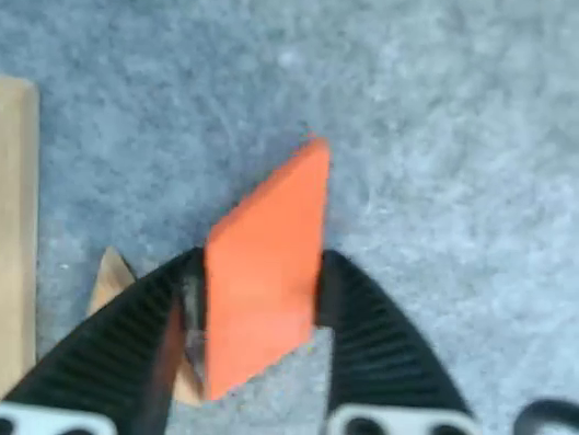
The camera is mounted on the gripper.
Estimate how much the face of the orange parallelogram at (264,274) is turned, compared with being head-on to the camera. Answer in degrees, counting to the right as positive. 9
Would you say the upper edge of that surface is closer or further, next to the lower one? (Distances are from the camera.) Closer
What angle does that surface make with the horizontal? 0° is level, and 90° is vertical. 9°
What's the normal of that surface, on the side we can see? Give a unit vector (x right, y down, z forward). (0.17, 0.55, -0.82)
